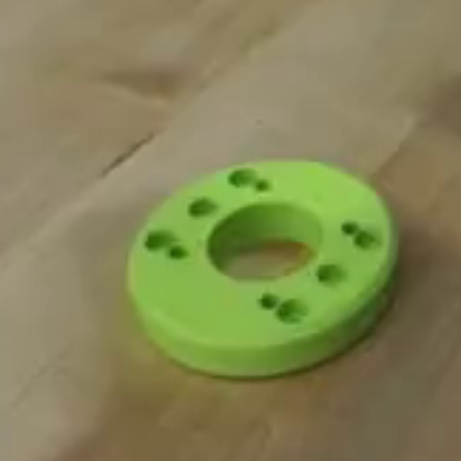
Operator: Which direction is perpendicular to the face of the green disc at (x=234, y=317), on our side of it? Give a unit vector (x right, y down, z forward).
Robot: (-0.14, -0.70, -0.70)
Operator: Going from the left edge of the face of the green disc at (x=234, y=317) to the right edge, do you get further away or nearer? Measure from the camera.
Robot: nearer
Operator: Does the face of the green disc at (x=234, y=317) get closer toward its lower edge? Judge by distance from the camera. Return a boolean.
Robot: true
